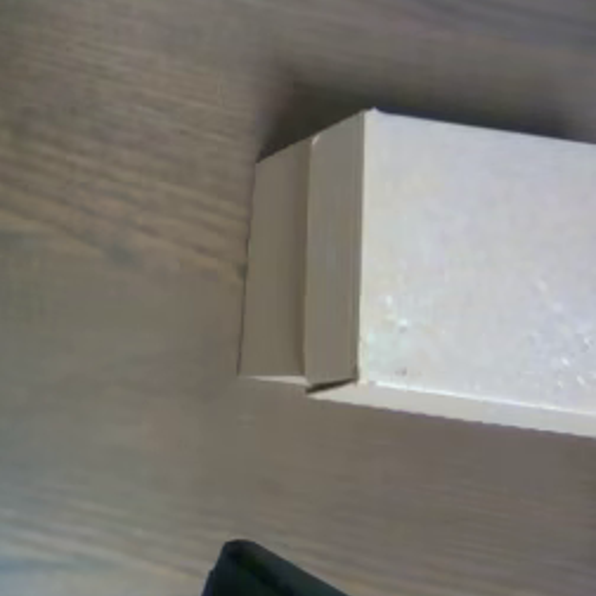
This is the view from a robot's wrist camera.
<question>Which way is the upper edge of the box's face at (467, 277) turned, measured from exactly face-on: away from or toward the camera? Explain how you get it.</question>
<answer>Normal (right, down, forward): [0.55, -0.16, -0.82]
Result: Away</answer>
